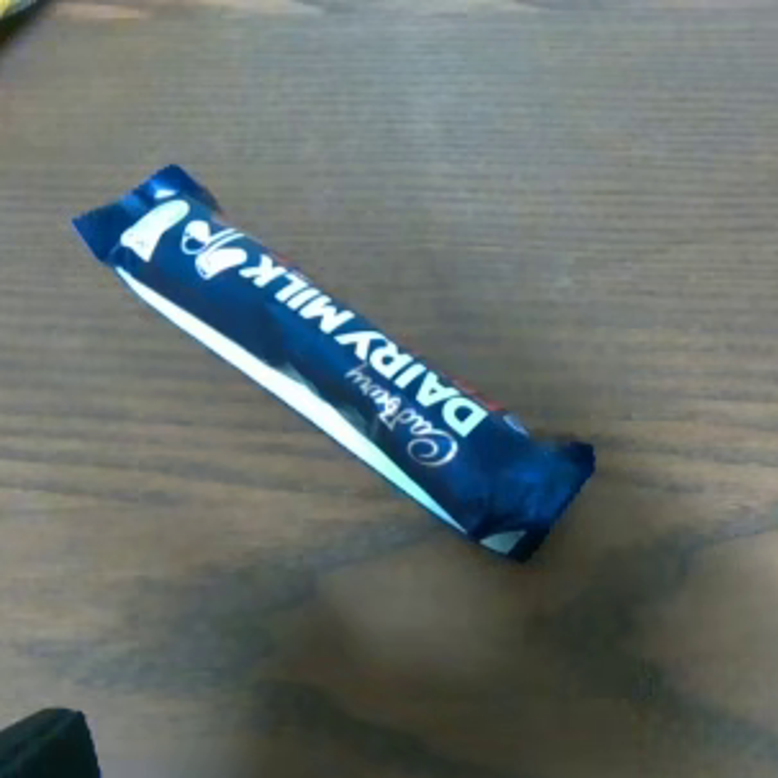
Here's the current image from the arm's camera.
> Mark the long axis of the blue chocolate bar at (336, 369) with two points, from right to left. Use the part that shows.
(550, 528) and (95, 191)
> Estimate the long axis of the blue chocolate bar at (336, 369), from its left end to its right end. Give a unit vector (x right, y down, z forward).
x=0.75, y=0.55, z=-0.37
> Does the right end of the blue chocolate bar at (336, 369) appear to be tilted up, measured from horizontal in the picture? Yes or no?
no
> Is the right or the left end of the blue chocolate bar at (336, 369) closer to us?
the right end
